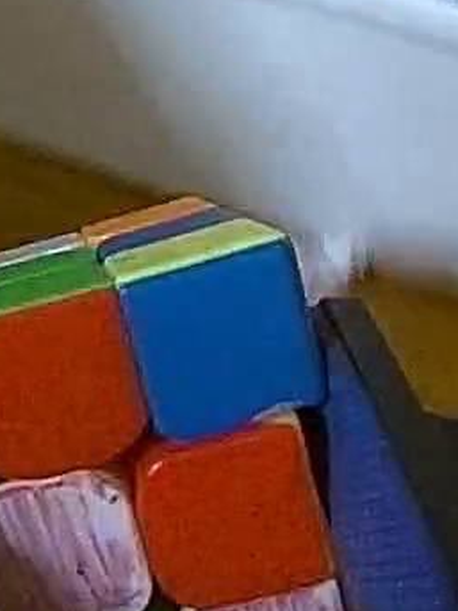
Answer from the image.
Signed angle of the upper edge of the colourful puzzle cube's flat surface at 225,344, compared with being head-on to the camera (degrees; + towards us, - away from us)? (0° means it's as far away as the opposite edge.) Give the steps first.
Normal (right, down, forward): [0.12, 0.04, -0.99]
Result: 5
